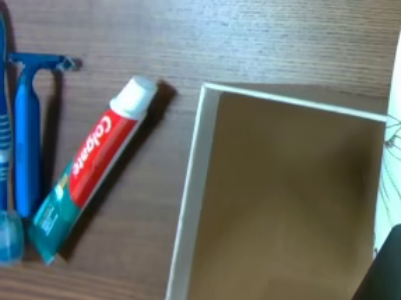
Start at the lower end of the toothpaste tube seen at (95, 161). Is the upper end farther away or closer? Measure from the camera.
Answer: closer
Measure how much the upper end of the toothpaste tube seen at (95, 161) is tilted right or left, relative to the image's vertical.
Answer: 34° right
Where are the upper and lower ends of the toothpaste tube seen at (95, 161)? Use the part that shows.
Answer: (150, 79) and (27, 258)
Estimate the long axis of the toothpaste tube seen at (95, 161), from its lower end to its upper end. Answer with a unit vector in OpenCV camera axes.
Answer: [0.45, -0.73, -0.51]
